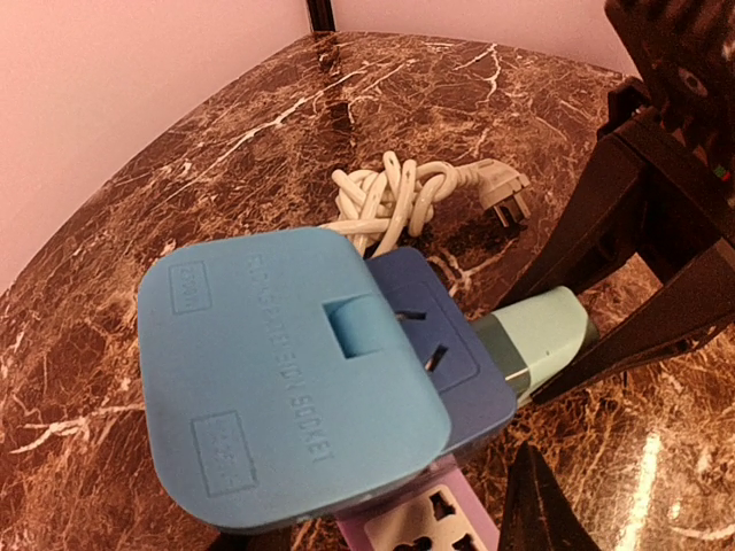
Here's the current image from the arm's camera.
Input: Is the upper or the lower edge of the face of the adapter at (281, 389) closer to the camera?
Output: The lower edge
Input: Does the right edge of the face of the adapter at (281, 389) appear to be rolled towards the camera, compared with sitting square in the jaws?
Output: No
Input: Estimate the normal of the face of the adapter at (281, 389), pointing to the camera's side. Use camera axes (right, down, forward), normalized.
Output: x=0.19, y=-0.66, z=-0.73
